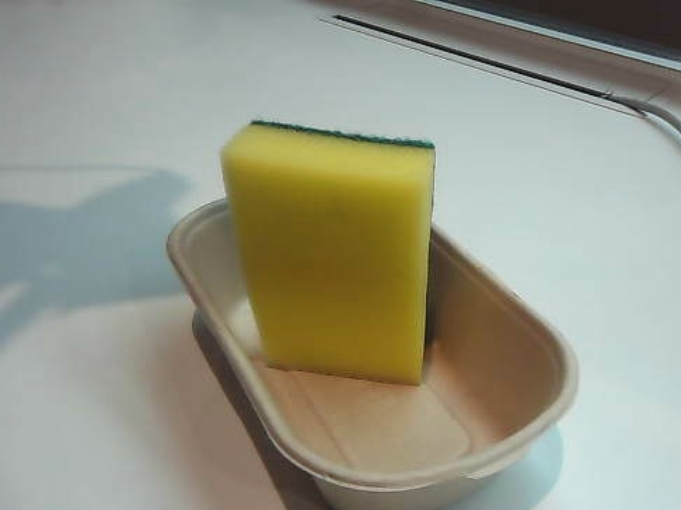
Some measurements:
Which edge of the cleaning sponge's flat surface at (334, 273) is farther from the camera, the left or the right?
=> Left.
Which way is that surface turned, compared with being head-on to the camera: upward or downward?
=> Down.
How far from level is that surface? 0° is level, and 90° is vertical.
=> 85°.
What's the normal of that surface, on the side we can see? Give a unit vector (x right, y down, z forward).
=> (-0.21, 0.61, -0.76)
